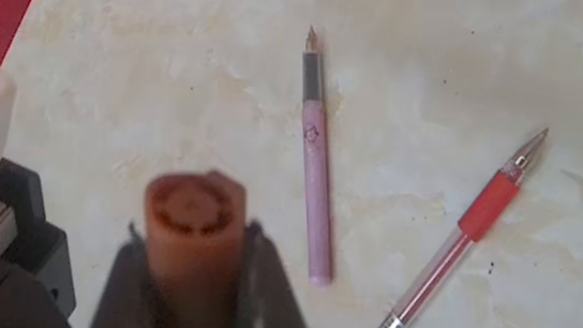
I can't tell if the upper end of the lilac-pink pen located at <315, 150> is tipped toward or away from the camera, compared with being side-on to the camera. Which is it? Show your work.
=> Ends: upper <310, 29>; lower <321, 284>
Axis, lower to upper (right, down, forward): (0.00, -0.98, 0.22)
Result: Away.
